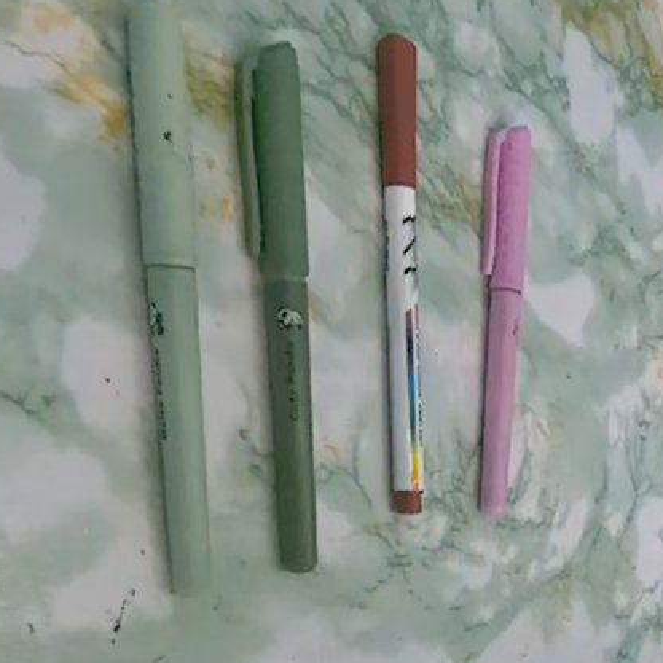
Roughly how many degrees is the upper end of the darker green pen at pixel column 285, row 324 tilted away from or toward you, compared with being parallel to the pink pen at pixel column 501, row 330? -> 5 degrees toward
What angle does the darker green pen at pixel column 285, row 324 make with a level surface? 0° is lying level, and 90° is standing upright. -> 1 degree
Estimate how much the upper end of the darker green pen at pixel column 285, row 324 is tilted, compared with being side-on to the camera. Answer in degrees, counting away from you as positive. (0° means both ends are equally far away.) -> 3
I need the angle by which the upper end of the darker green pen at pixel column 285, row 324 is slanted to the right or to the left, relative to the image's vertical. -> 4 degrees left
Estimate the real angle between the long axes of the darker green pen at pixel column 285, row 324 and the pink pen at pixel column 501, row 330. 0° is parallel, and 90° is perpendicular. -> 7 degrees
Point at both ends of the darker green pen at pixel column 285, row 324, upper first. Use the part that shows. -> column 267, row 41 and column 301, row 571
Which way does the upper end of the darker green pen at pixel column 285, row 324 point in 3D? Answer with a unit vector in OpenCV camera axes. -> [-0.02, -1.00, 0.05]
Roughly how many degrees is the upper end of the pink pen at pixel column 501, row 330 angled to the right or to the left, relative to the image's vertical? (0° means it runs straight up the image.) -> 2 degrees right
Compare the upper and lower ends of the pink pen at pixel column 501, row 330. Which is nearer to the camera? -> lower
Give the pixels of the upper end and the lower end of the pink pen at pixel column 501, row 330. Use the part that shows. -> column 509, row 125 and column 495, row 517
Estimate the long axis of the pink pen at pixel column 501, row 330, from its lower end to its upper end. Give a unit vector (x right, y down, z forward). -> [0.05, -0.99, 0.14]
